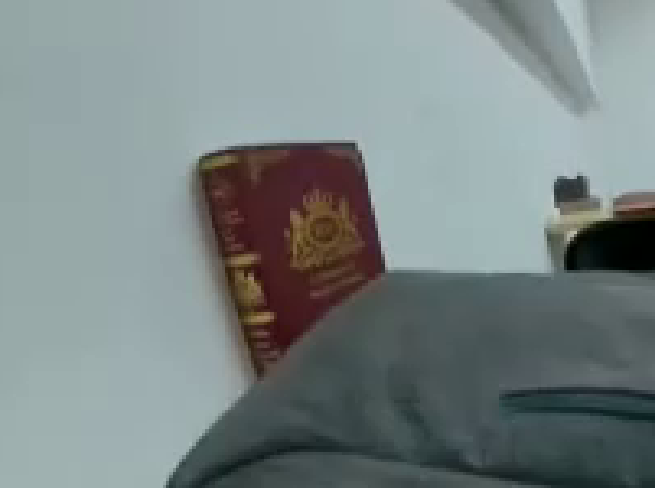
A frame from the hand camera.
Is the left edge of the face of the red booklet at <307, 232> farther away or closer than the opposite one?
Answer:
Closer.
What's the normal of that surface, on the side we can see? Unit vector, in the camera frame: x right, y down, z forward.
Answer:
(0.71, -0.12, -0.69)
